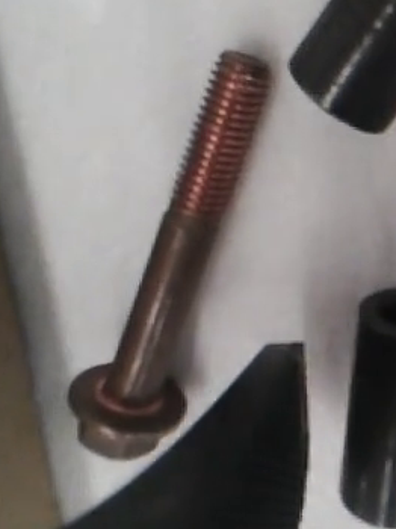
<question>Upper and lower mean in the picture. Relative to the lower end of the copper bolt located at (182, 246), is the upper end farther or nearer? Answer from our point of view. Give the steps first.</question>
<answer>Ends: upper (249, 53); lower (107, 457)
Axis, lower to upper (right, down, forward): (0.29, -0.85, -0.43)
Result: nearer</answer>
